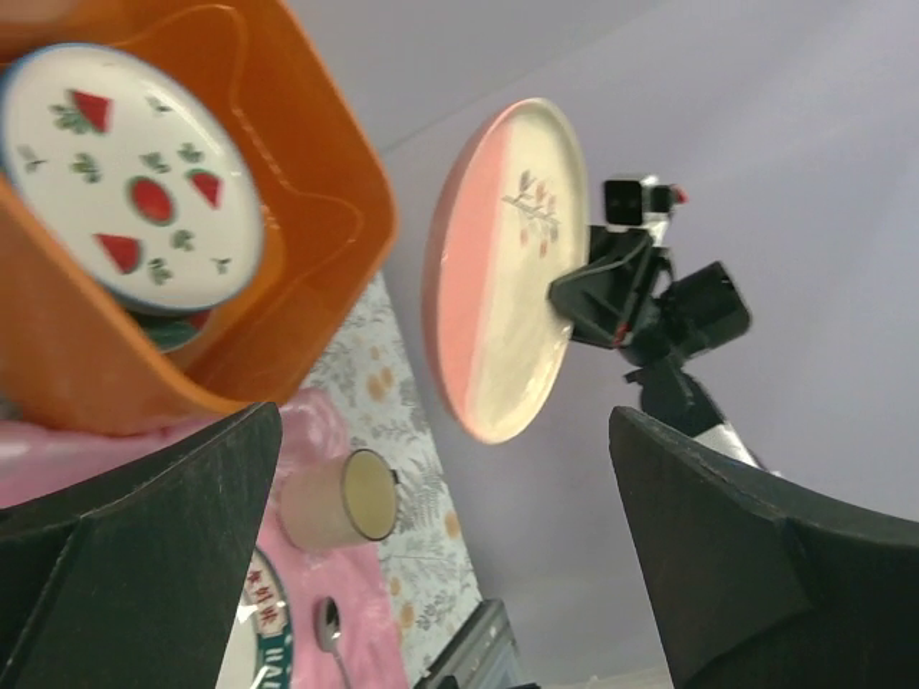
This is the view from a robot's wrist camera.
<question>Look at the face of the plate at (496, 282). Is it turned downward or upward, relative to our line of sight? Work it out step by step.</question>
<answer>Normal (right, down, forward): (0.86, 0.18, -0.49)
Result: down</answer>
